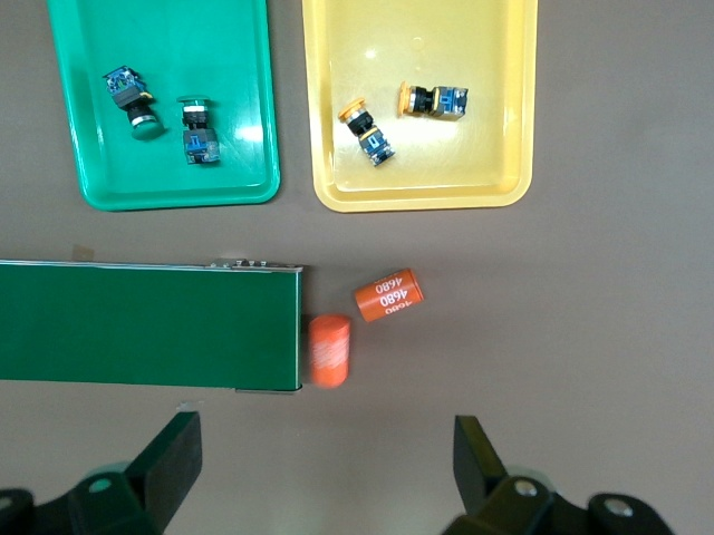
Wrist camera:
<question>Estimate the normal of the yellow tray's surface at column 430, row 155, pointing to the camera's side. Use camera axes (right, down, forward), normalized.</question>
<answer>(-0.03, 0.20, -0.98)</answer>
